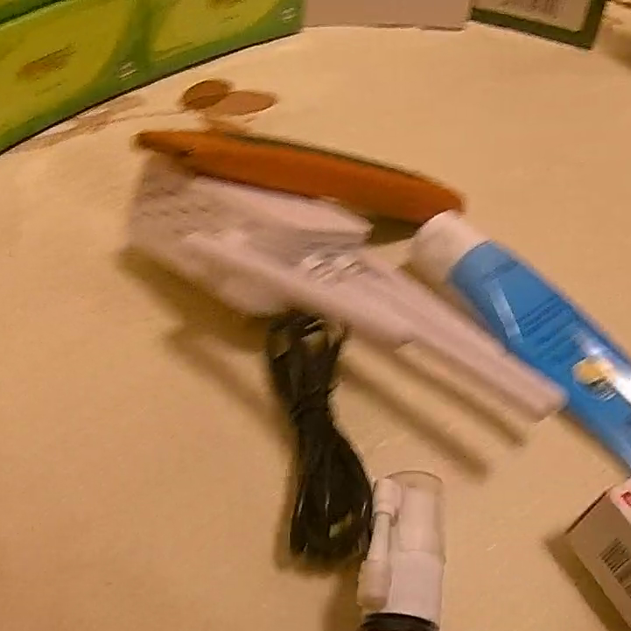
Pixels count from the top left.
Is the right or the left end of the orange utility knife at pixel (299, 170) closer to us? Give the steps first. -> Ends: left (135, 142); right (460, 213)
Axis, right to left (right, down, forward): (-0.85, -0.10, -0.53)
Result: Left
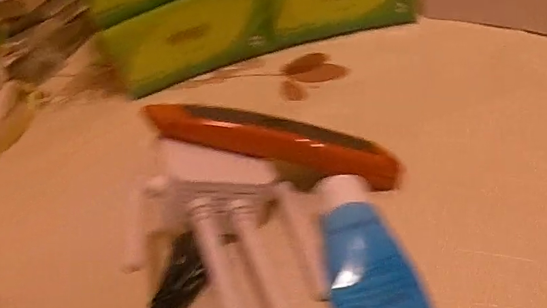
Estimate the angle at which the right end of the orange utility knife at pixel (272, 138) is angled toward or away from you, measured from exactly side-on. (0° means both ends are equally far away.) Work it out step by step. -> Ends: right (401, 173); left (141, 117)
Axis, left to right (right, down, forward): (0.97, 0.24, -0.04)
Result: Toward by 3°
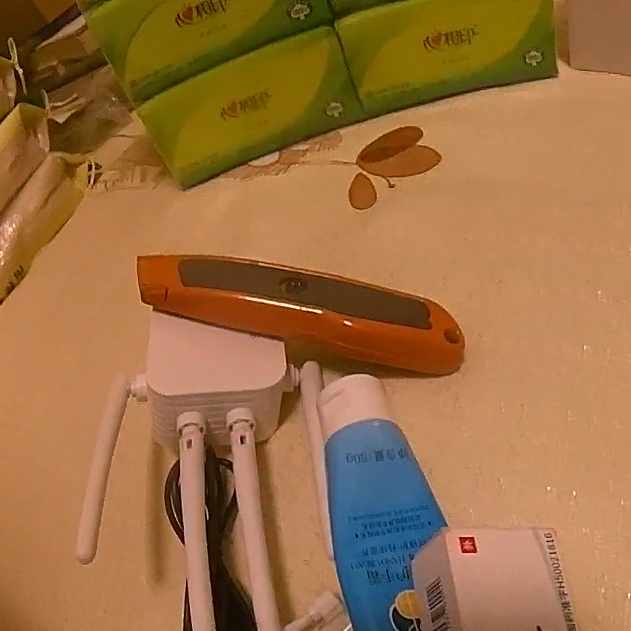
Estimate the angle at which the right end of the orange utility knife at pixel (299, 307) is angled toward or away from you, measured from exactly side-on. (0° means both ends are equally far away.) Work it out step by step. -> Ends: right (465, 351); left (133, 274)
Axis, left to right (right, down, forward): (0.95, 0.26, -0.16)
Result: Toward by 12°
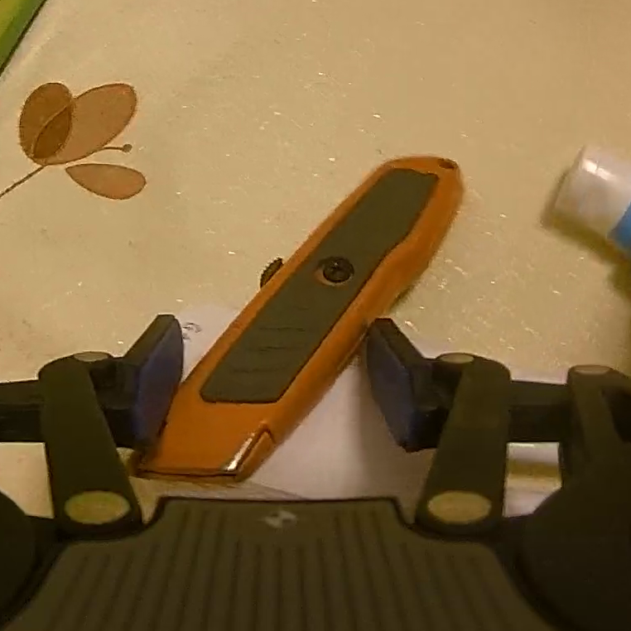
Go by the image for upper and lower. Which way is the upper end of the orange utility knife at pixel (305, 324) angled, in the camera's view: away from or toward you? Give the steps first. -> Ends: upper (445, 154); lower (158, 487)
Axis, lower to upper (right, down, forward): (0.51, -0.60, 0.61)
Result: Away
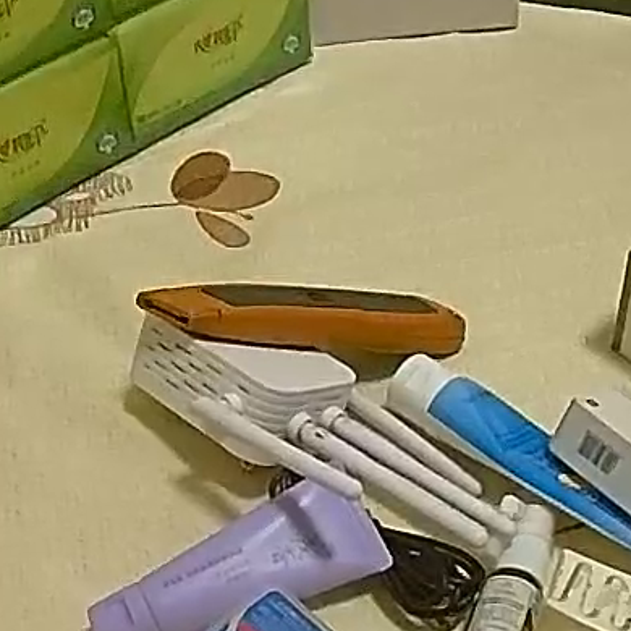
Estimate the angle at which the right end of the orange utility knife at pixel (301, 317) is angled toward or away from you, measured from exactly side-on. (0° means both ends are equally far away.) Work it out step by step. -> Ends: right (465, 333); left (137, 304)
Axis, left to right (right, down, forward): (0.90, 0.09, 0.43)
Result: Away by 26°
